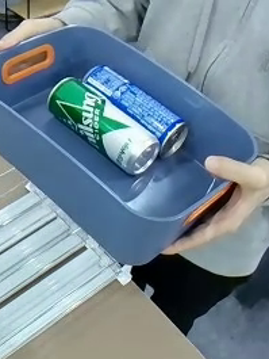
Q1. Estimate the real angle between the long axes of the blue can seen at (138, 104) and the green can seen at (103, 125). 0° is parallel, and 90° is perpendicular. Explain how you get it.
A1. Ends: right (185, 141); left (89, 70)
Axis, left to right (right, down, forward): (0.73, 0.62, -0.28)
Other ends: right (151, 164); left (53, 89)
Other axis, left to right: (0.73, 0.62, -0.30)
Result: 1°.

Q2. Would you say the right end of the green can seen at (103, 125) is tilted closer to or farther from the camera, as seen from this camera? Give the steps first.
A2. Ends: right (151, 164); left (53, 89)
Axis, left to right (right, down, forward): (0.73, 0.62, -0.30)
Result: Closer.

